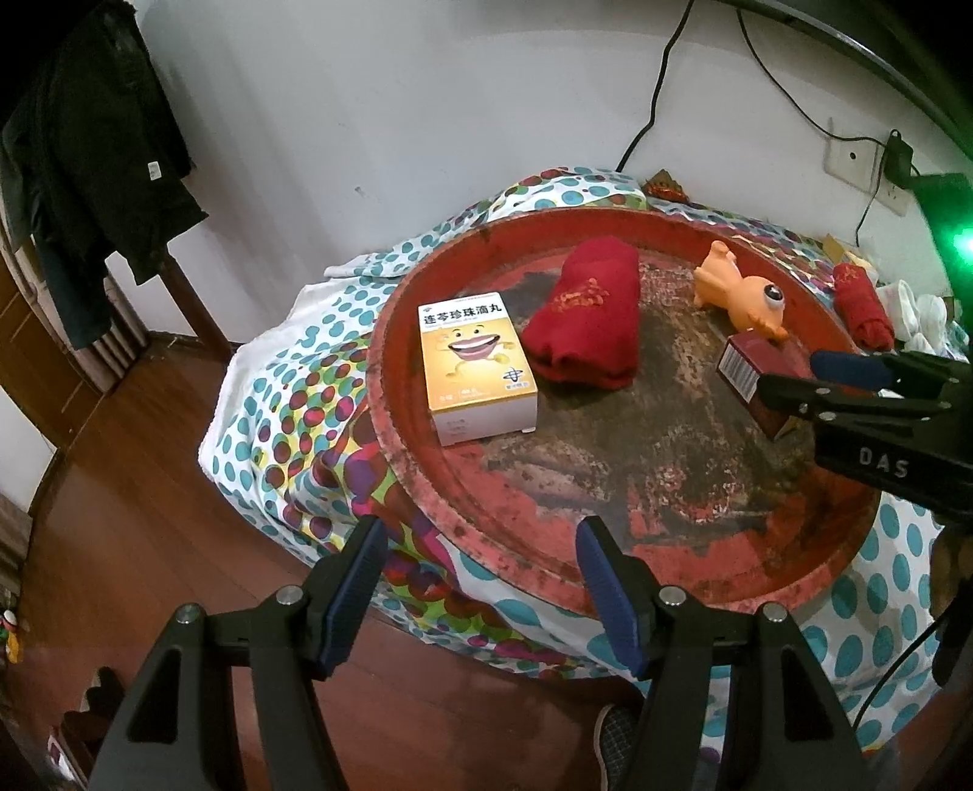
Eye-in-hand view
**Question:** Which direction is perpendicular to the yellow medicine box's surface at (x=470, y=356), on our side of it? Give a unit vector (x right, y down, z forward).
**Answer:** [-0.07, -0.65, -0.76]

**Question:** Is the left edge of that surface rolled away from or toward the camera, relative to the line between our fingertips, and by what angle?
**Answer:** away by 6 degrees

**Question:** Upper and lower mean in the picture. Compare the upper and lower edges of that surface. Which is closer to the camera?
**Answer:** lower

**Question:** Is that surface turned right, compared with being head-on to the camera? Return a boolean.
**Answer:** false

